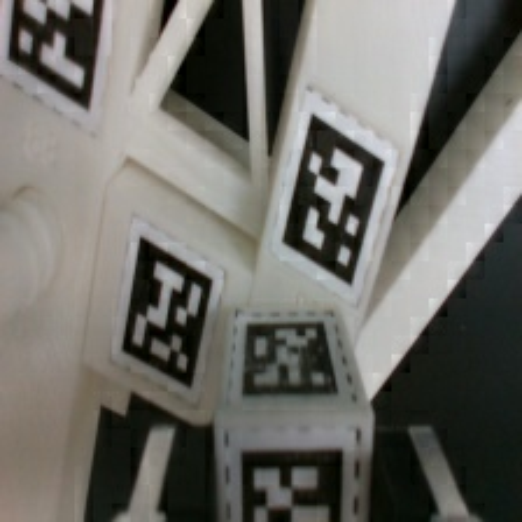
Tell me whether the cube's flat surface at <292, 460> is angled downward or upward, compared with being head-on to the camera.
Down
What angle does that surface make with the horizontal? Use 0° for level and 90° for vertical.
3°
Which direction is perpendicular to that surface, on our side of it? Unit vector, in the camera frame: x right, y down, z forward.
(0.02, 0.38, -0.93)
